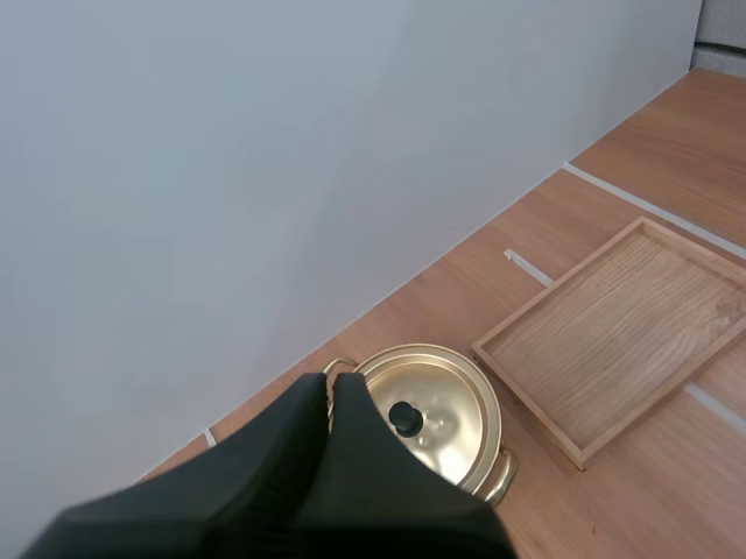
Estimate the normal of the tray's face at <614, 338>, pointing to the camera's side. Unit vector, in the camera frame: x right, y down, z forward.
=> [-0.34, -0.58, -0.74]
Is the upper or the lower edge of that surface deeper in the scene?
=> Upper
